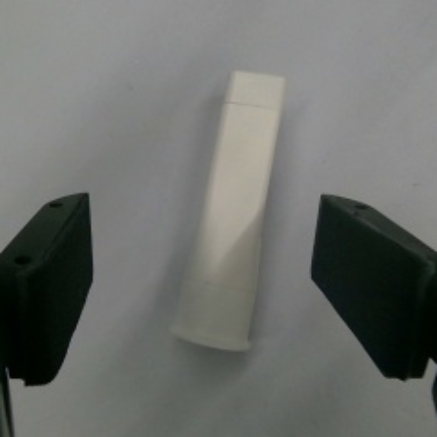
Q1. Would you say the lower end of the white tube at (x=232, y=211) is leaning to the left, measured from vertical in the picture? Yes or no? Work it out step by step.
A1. Ends: lower (x=210, y=346); upper (x=254, y=73)
Result: Yes

